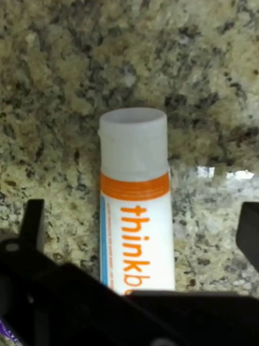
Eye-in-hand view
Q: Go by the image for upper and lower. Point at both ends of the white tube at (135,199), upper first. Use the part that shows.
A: (133,108) and (138,294)
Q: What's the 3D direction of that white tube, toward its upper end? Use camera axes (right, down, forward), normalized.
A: [-0.03, -0.93, -0.36]
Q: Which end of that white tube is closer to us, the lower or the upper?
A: the upper end
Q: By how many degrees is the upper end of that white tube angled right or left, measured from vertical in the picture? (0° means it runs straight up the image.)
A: 2° left
